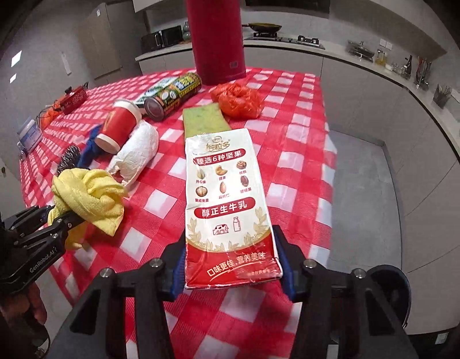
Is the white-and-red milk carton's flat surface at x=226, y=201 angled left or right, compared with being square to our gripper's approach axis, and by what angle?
9° left
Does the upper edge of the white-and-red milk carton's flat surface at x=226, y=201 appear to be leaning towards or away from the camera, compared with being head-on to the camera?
away
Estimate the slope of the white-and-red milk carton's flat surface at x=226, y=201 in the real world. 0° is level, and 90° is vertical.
8°
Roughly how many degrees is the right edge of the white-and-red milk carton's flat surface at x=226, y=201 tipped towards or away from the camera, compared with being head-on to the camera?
9° towards
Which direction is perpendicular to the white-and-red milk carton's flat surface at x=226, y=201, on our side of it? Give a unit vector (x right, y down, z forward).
(-0.12, -0.50, -0.86)
